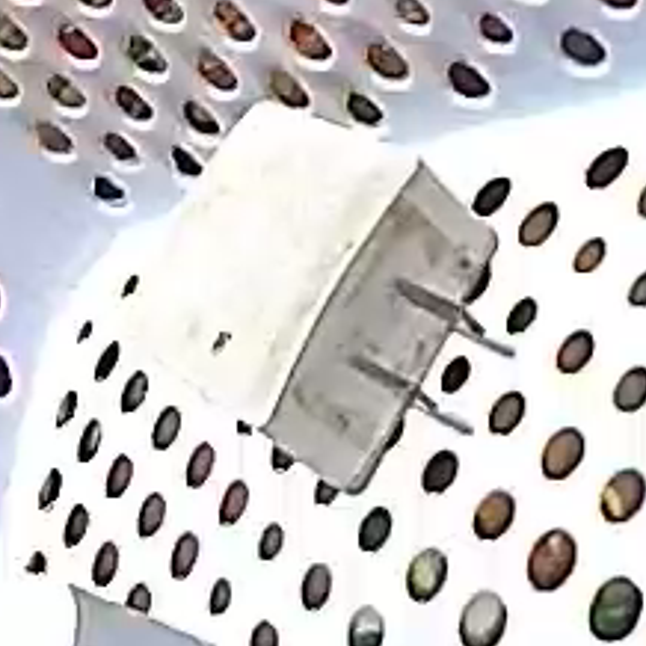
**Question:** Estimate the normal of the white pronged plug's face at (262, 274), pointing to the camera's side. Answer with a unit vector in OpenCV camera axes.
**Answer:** x=-0.66, y=-0.43, z=-0.61

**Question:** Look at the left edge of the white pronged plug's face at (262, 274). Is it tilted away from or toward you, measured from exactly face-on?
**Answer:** Away

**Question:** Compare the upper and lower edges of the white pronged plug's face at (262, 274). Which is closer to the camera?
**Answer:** Lower

